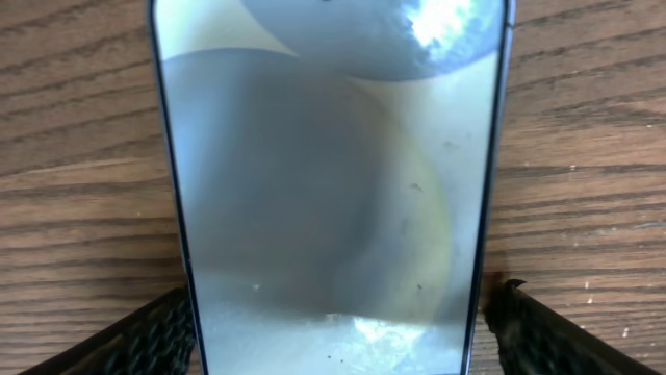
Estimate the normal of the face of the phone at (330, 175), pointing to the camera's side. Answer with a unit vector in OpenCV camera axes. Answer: (-0.03, 0.24, -0.97)
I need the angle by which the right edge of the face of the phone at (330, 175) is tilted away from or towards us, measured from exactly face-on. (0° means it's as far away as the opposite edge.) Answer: towards us by 2 deg
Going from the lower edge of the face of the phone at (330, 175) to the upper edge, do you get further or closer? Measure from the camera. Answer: closer
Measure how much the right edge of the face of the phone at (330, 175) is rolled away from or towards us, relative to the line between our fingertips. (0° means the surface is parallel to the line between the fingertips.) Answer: towards us by 2 deg
